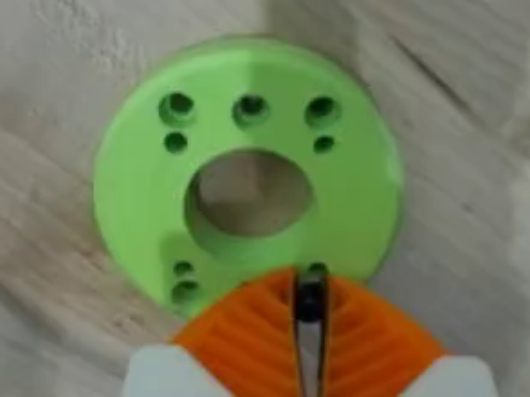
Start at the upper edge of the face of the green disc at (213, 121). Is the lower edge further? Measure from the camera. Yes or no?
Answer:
yes
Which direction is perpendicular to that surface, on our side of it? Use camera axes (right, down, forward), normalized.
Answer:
[-0.02, 0.42, -0.91]
